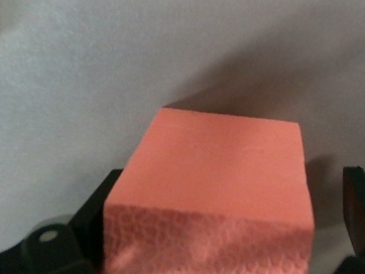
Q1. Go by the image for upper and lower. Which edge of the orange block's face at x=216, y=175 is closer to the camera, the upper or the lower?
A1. The lower edge.

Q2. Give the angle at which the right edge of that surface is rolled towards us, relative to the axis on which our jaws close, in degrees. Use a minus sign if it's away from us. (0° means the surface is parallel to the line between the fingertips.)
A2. -7

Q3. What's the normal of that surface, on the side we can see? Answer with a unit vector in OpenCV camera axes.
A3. (0.03, -0.84, -0.54)

